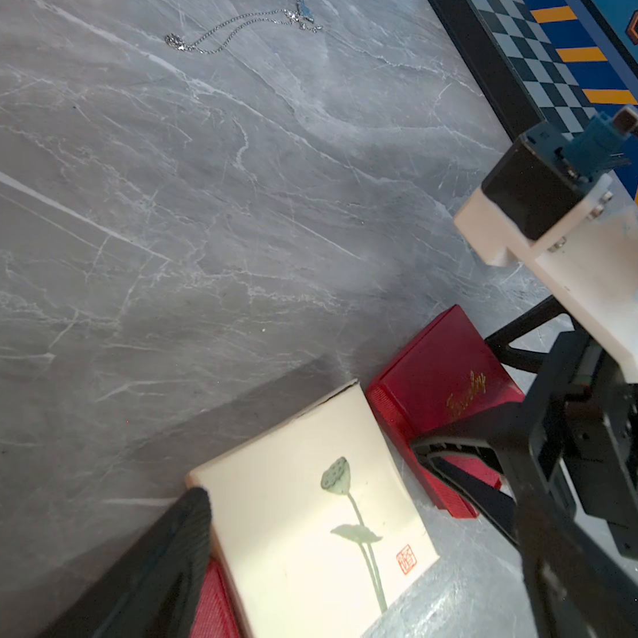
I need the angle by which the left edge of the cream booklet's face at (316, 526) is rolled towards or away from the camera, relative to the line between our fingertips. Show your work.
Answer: Normal (right, down, forward): [0.35, -0.36, -0.86]
Line between the fingertips: [0.99, 0.00, -0.12]
Result: towards by 27°
